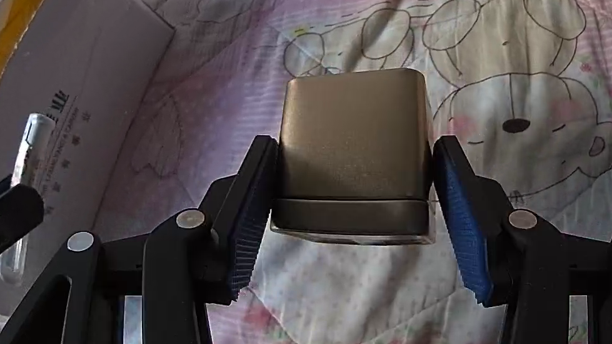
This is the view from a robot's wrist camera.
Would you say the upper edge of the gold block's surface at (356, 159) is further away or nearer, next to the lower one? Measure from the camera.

further away

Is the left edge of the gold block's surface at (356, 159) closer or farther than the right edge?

farther

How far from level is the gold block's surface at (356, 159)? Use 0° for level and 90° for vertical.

8 degrees

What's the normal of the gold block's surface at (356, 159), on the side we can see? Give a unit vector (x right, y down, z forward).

(-0.33, -0.22, -0.92)

